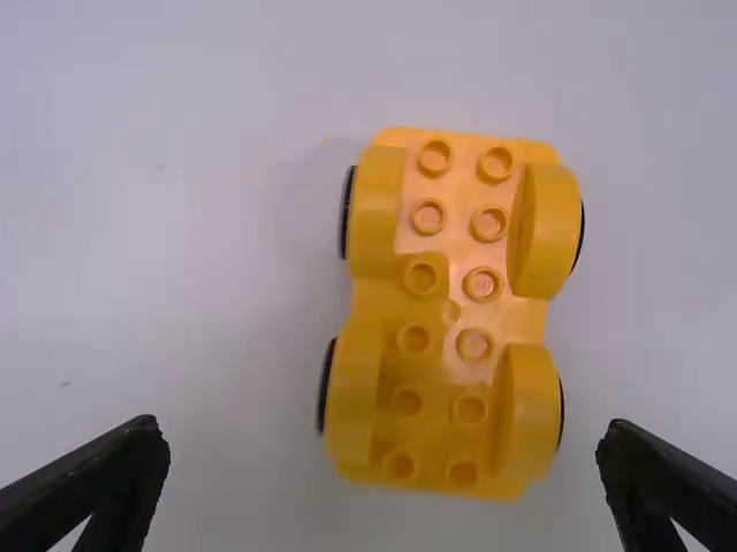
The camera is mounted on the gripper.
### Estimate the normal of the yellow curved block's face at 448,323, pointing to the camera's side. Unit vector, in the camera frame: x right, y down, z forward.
x=-0.06, y=-0.05, z=-1.00

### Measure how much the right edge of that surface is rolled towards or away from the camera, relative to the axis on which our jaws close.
2 degrees towards

